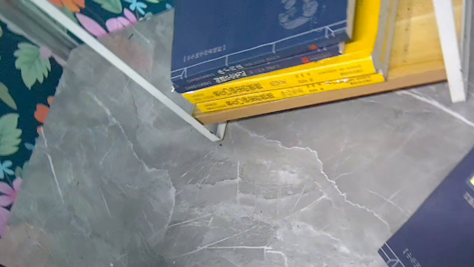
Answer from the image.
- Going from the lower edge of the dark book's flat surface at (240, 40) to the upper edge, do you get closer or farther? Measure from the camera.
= Farther
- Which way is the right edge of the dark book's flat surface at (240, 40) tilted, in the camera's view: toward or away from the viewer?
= Toward the viewer
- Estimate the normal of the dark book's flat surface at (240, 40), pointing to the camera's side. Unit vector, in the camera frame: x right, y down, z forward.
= x=-0.65, y=-0.38, z=-0.66
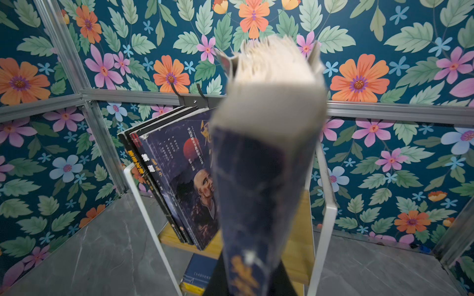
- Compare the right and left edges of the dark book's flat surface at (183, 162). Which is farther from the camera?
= The right edge
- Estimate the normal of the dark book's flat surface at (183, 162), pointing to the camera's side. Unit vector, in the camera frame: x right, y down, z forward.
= x=0.76, y=0.01, z=-0.65
